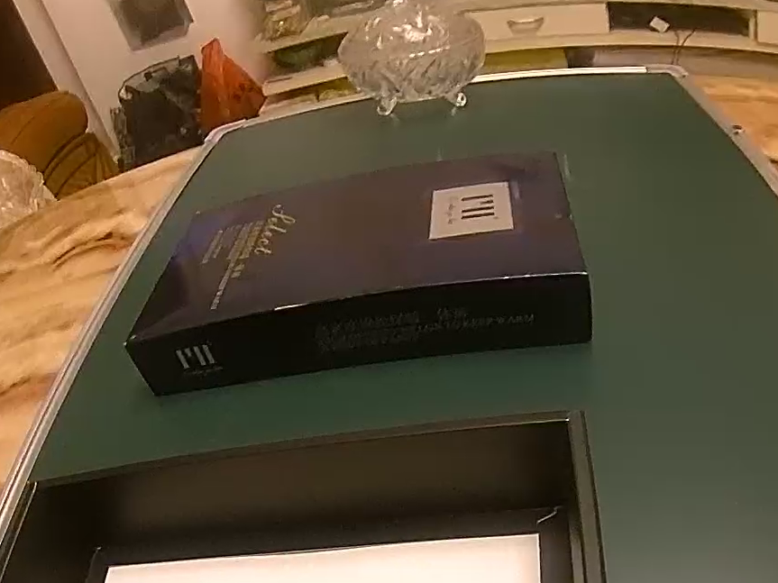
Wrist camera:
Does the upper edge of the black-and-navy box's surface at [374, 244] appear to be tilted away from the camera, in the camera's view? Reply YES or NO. YES
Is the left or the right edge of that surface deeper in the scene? Left
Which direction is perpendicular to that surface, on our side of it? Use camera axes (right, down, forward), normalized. x=-0.22, y=-0.80, z=-0.56
